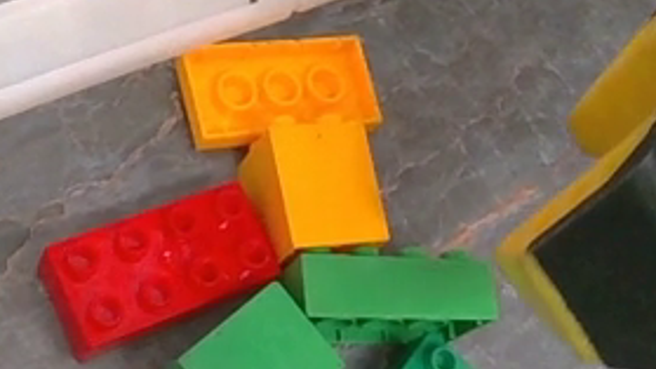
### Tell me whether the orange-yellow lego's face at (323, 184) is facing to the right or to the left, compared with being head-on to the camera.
right

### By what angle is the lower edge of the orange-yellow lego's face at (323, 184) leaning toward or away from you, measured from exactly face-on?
toward by 24 degrees

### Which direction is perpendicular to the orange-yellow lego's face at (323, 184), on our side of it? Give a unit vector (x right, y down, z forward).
x=0.38, y=-0.38, z=-0.84

